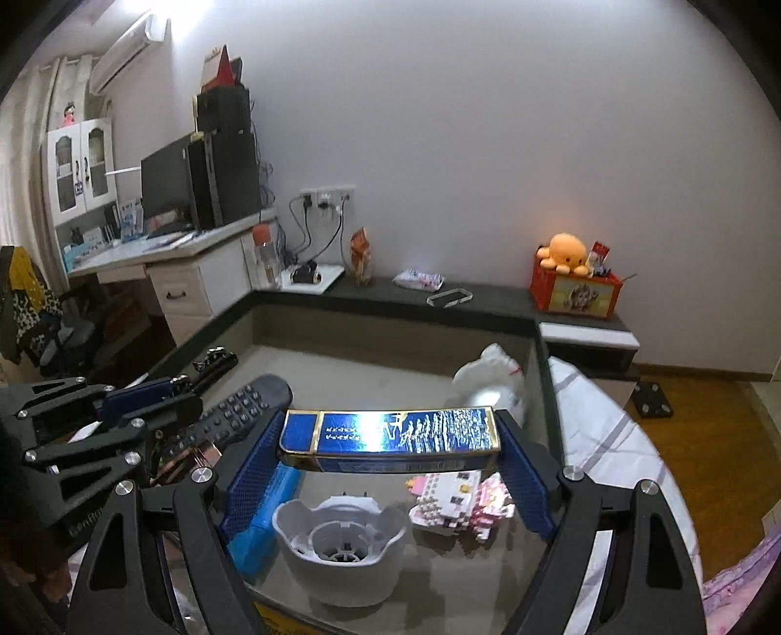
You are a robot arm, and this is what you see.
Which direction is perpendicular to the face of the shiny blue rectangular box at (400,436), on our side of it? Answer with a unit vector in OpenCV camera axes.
x=-0.02, y=-0.73, z=-0.68

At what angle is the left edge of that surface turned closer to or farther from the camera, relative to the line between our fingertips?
Farther by 2°.

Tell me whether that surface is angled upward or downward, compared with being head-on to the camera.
Up.

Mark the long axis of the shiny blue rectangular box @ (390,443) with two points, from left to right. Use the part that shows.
(279,440) and (500,437)

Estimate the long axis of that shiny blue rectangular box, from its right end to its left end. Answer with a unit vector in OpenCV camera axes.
x=-1.00, y=0.03, z=0.02

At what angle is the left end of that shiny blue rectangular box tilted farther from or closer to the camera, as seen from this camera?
Farther by 2°.

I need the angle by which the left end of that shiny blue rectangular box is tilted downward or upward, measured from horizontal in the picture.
Down by 1°.

